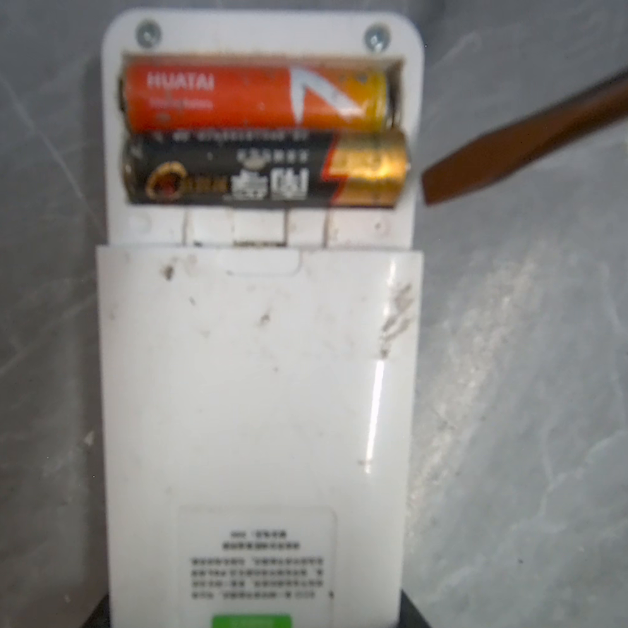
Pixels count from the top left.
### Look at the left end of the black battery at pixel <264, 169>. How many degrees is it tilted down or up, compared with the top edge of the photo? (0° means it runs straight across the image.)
1° up

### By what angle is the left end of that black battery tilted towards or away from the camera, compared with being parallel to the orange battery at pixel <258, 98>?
3° away from the camera

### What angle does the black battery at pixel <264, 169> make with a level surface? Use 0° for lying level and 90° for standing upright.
1°

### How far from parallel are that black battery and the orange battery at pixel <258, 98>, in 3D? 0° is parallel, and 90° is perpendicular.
3°

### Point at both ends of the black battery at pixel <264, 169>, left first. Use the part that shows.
<123, 166> and <407, 172>

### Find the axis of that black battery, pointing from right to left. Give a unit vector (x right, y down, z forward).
(-0.99, -0.03, -0.11)

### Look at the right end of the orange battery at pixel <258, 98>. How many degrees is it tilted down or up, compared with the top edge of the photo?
0°

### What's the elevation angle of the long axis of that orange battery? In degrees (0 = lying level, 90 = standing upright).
2°

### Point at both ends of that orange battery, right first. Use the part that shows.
<395, 98> and <122, 97>

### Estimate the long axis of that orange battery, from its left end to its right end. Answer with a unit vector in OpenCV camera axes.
(0.99, 0.00, 0.16)

